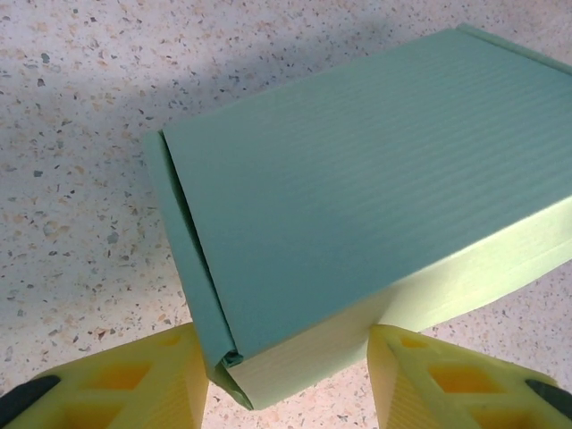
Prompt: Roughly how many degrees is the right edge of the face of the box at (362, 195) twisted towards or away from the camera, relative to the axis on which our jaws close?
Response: towards by 5°

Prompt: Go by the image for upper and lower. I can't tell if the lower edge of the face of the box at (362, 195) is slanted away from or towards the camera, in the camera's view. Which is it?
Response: towards

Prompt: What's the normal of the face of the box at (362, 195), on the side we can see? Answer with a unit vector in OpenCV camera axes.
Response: (-0.10, -0.64, -0.76)

